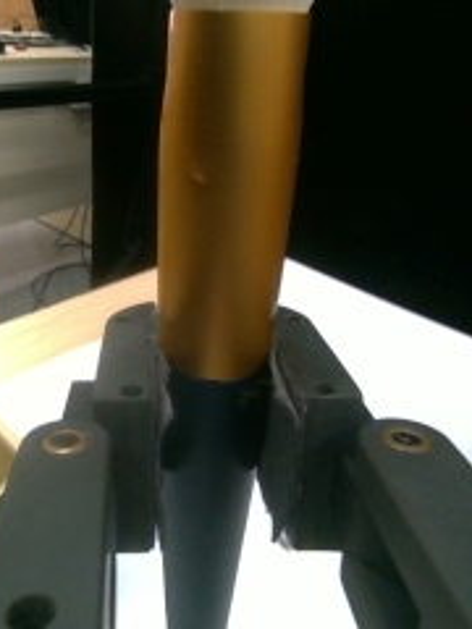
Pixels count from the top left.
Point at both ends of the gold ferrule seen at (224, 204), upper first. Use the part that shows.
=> (238, 11) and (212, 377)
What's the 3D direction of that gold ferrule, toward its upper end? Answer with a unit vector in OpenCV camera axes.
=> (0.08, -0.93, -0.37)
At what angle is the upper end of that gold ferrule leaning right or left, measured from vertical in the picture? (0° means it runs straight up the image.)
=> 4° right
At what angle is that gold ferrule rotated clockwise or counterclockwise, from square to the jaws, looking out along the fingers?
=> 1° clockwise
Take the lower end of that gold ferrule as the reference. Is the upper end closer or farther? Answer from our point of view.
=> Closer
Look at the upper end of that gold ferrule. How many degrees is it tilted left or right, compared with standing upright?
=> 8° left
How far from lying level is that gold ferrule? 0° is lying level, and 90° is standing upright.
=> 77°
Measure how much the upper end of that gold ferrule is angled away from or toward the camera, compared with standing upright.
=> 10° away
